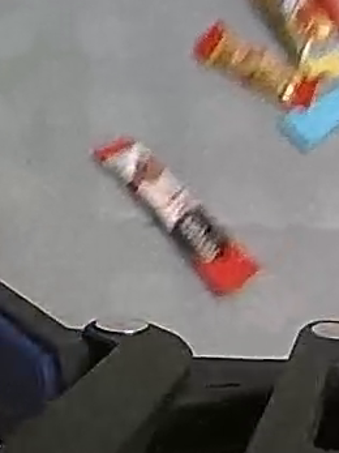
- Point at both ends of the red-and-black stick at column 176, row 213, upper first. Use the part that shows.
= column 107, row 137 and column 244, row 289
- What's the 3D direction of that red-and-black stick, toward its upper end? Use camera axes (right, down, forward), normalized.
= (-0.63, -0.67, 0.39)
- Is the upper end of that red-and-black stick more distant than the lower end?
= Yes.
